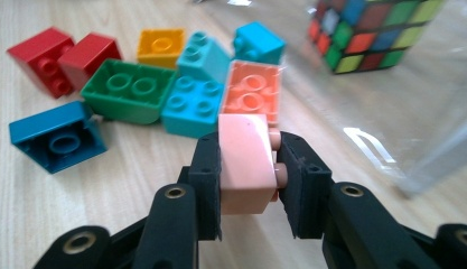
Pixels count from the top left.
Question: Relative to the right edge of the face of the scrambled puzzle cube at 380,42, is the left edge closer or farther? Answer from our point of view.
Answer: closer

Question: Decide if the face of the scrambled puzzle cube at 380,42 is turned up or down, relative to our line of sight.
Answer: down

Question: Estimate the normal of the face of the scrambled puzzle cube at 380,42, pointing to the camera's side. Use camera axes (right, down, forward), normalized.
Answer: x=0.19, y=0.81, z=-0.56

